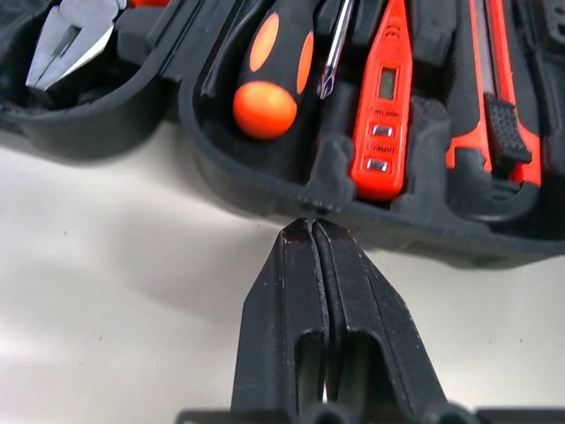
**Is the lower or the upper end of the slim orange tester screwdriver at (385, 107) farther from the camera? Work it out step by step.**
Ends: upper (394, 0); lower (376, 199)
Axis, lower to upper (right, down, forward): [0.19, -0.89, 0.41]
Result: upper

